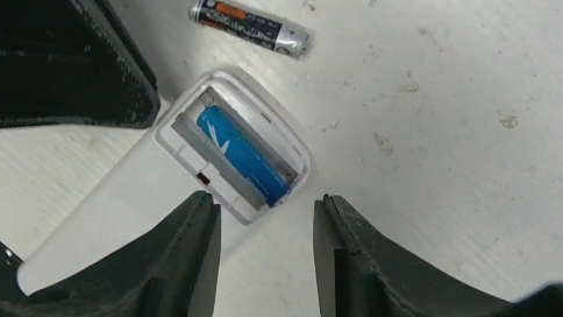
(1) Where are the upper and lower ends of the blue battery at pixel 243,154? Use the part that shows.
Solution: 203,110 and 282,198
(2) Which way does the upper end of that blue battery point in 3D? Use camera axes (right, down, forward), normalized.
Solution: (-0.67, -0.74, -0.04)
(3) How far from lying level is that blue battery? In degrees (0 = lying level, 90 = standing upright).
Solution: 7 deg
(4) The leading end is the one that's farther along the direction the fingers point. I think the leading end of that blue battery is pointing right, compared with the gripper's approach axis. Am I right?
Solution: no
